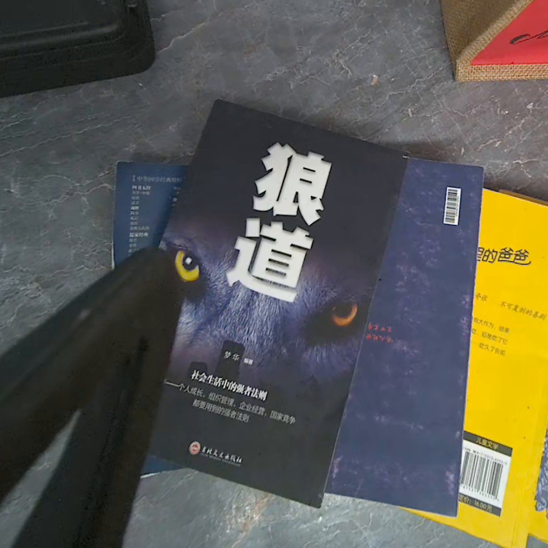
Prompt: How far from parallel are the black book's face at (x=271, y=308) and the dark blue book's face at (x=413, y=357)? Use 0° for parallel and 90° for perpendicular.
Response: 1 degree

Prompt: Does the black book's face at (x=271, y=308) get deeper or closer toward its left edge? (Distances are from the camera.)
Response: Deeper

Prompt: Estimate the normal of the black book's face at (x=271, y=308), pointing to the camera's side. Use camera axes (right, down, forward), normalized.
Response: (-0.15, -0.01, -0.99)

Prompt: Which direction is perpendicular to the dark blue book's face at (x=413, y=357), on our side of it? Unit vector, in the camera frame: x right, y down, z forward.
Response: (-0.15, -0.02, -0.99)

